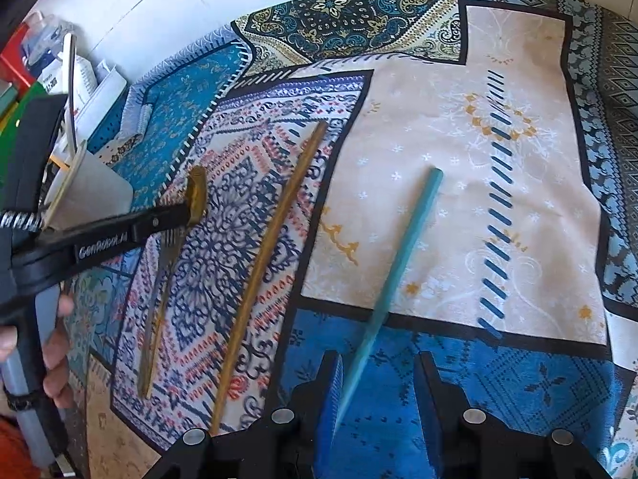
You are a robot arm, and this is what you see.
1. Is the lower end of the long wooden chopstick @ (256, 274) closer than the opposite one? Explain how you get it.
Ends: lower (213, 435); upper (324, 121)
Axis, upper to lower (right, down, forward): x=-0.32, y=0.90, z=-0.29
Result: Yep
